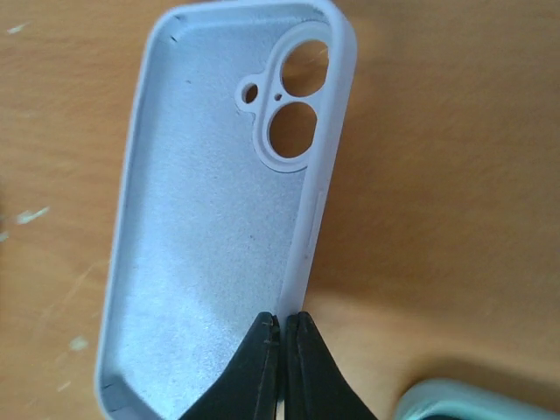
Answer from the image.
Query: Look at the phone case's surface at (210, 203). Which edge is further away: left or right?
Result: The left edge.
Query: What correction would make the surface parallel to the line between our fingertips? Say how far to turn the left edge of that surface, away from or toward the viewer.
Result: Turn it toward the viewer by 21°.
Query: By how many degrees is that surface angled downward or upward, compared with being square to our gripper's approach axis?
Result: Upward by 27°.
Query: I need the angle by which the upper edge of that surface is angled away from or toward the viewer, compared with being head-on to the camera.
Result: 0°.
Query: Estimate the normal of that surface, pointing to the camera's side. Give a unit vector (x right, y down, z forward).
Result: [-0.38, 0.02, -0.92]
